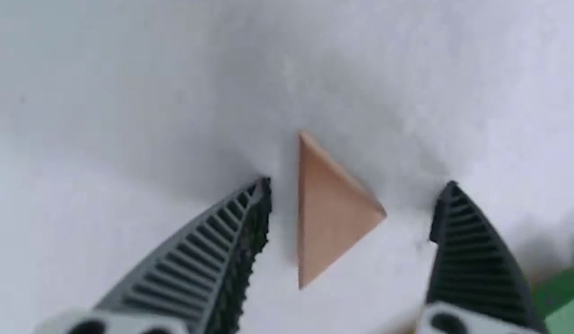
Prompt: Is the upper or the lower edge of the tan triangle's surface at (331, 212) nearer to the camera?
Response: The upper edge

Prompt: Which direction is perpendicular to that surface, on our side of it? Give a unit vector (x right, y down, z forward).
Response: (0.03, 0.40, -0.91)

